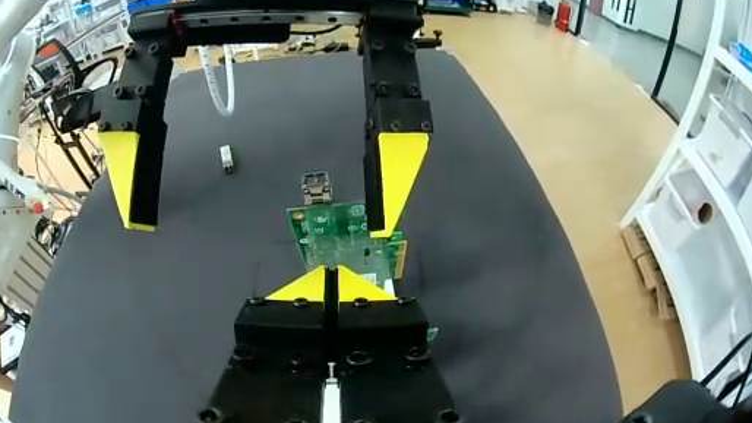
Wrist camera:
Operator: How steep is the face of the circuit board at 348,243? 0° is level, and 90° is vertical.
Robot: 84 deg
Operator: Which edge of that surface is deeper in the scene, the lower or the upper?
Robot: lower
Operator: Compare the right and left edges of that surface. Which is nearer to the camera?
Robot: left
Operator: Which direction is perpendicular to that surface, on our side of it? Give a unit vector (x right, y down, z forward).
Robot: [0.22, 0.70, -0.68]
